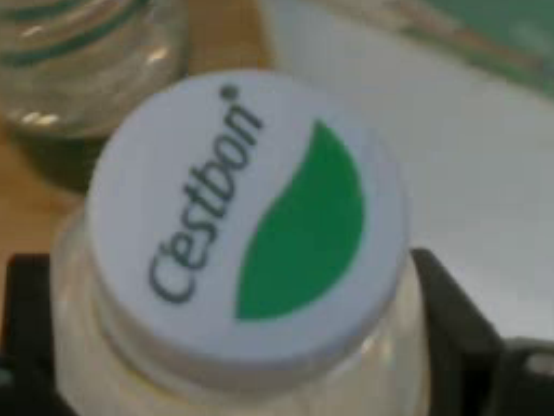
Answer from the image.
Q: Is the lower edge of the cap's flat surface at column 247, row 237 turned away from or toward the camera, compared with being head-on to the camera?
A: Toward.
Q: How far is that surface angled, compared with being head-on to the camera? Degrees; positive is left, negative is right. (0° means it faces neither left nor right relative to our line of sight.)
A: -5
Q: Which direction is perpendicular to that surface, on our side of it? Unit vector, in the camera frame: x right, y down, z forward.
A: x=0.10, y=-0.43, z=-0.90
